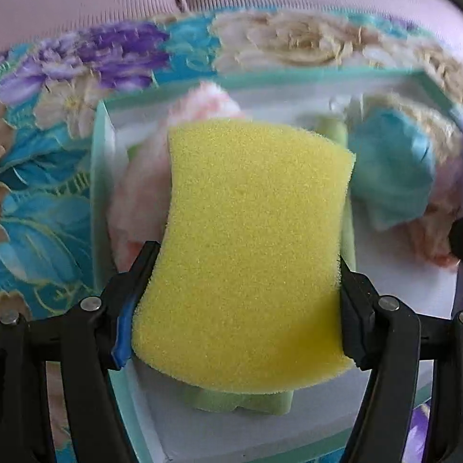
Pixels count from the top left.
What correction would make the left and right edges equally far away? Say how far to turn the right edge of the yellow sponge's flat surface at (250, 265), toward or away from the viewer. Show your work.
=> Normal (right, down, forward): x=0.07, y=-0.27, z=-0.96
Result: turn it toward the viewer by 7 degrees
